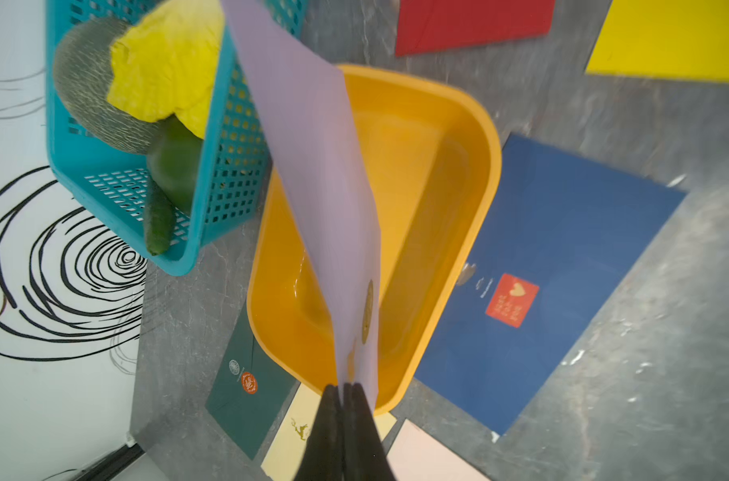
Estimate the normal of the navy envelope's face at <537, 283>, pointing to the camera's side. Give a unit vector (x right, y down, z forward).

[-0.34, 0.14, -0.93]

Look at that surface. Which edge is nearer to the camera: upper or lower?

the upper edge

